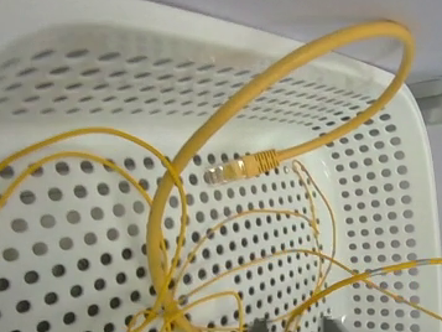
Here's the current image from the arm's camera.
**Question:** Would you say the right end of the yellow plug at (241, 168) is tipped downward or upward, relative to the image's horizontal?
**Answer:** upward

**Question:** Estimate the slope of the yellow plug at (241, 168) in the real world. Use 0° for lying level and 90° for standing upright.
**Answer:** 42 degrees

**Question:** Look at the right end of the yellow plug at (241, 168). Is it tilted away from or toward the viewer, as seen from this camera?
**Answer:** away from the viewer

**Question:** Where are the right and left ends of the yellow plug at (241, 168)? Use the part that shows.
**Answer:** (278, 158) and (204, 179)

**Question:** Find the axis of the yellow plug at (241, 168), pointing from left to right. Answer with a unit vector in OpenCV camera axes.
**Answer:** x=0.96, y=-0.27, z=0.12

